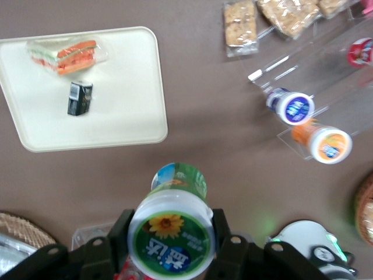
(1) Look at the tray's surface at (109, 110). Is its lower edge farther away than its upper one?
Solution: Yep.
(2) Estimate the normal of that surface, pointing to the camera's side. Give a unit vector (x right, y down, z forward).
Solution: (-0.03, 0.33, -0.94)
